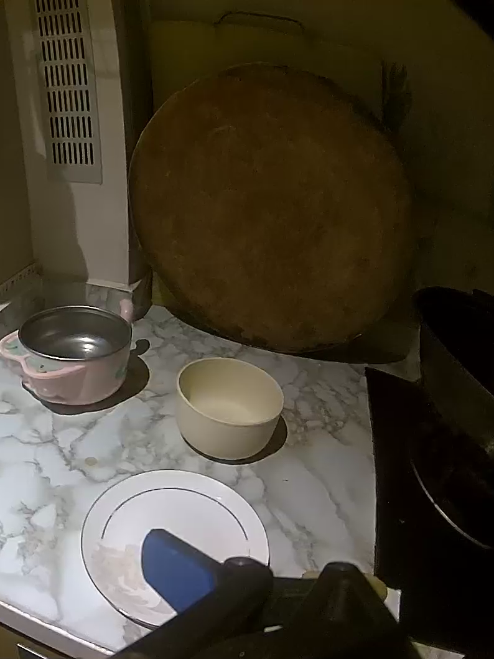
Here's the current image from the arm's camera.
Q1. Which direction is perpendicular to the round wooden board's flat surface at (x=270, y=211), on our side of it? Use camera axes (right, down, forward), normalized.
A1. [-0.08, 0.47, -0.88]

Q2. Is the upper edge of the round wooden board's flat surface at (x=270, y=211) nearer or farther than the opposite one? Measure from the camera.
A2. Nearer

